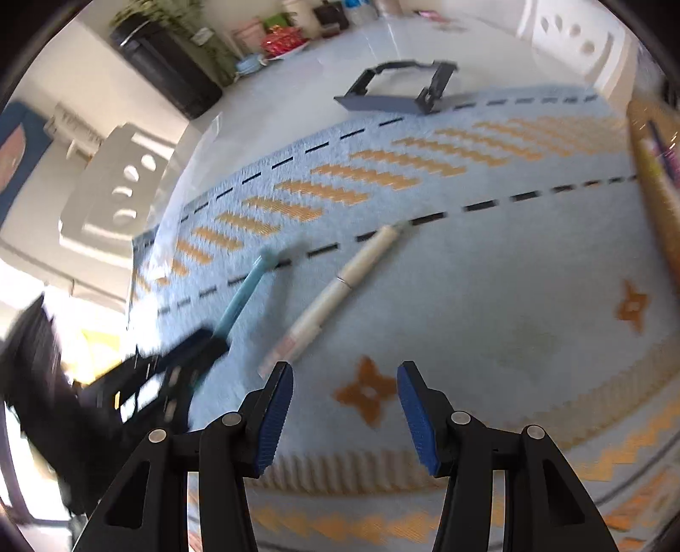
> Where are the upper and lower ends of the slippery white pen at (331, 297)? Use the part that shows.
(401, 218) and (262, 377)
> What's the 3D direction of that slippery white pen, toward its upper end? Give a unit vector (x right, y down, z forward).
[0.66, -0.75, -0.01]
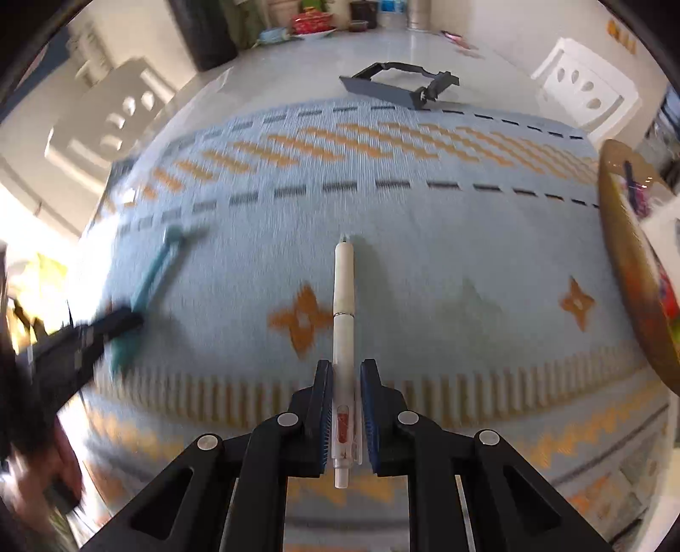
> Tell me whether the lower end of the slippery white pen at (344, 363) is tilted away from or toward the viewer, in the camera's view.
Toward.
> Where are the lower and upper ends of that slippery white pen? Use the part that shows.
(346, 488) and (342, 237)
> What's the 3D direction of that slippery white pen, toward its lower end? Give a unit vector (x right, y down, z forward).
[0.01, 0.85, -0.53]
